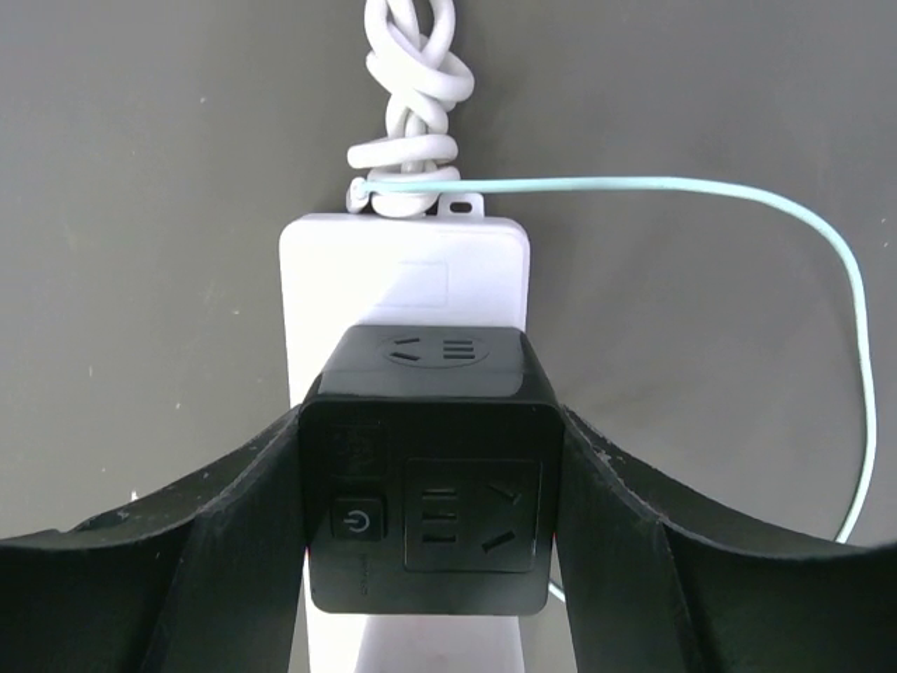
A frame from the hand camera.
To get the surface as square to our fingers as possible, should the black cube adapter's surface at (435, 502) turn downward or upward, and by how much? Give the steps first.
Normal (right, down, forward): [0.01, 0.26, -0.96]
Fingers: [0.00, -0.76, 0.65]
Result: turn it 34 deg downward

